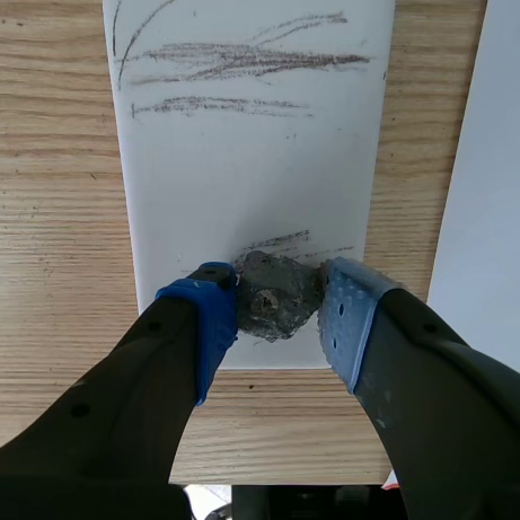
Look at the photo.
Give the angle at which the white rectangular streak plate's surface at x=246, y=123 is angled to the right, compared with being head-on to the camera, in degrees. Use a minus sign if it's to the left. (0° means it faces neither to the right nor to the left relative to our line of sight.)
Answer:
1
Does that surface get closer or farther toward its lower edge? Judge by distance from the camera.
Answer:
farther
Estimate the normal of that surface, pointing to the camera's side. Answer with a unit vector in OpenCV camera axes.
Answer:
[0.04, 0.42, -0.90]
